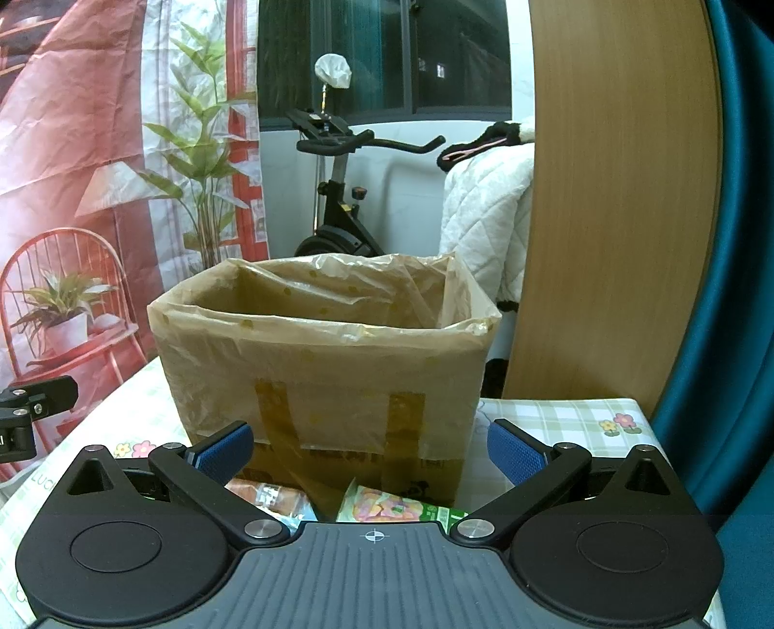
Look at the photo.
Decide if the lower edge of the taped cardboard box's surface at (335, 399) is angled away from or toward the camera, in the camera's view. Away from the camera.
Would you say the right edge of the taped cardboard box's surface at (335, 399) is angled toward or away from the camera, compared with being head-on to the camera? Toward the camera.
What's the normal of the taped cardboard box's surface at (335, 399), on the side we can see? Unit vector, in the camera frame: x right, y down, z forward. [-0.09, 0.41, -0.91]
